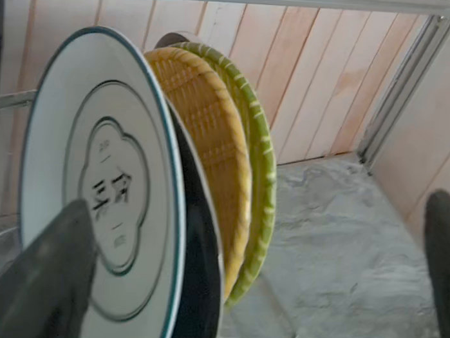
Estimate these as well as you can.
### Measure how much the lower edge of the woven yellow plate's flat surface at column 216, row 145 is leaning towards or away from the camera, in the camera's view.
away by 4 degrees

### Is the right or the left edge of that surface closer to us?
right

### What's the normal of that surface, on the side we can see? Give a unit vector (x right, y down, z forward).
[-0.74, 0.08, -0.66]

